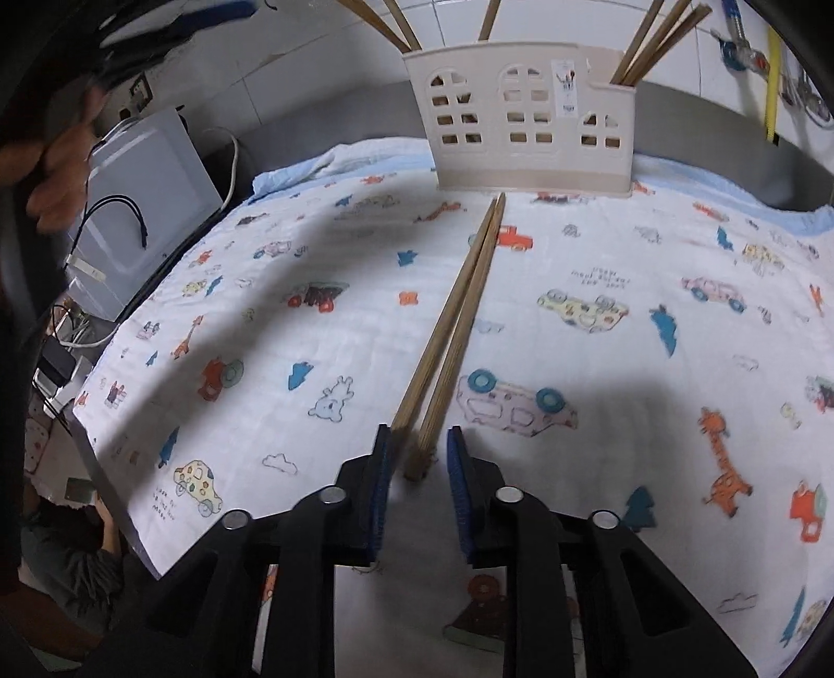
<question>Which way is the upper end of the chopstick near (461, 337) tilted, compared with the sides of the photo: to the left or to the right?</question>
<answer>Right</answer>
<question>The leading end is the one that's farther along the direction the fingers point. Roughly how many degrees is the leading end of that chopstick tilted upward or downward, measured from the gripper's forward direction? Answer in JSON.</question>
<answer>{"direction": "up", "degrees": 42}</answer>
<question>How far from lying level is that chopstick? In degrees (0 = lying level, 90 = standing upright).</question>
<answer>0 deg</answer>
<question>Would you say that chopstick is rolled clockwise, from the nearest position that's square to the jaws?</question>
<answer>Yes</answer>
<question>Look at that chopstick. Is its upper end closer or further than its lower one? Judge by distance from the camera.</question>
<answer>Further</answer>
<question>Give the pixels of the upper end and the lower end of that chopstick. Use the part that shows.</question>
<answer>(504, 193) and (412, 480)</answer>
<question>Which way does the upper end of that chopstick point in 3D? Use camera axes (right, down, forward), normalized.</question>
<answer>x=0.32, y=-0.77, z=0.55</answer>
